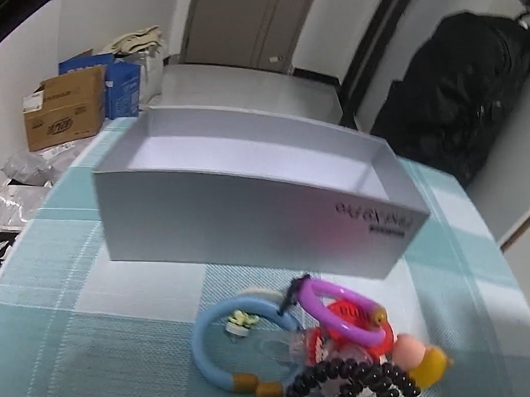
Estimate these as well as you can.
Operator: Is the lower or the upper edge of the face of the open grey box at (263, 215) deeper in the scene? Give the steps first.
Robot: Normal (right, down, forward): [0.01, 0.57, -0.82]
Result: The lower edge.
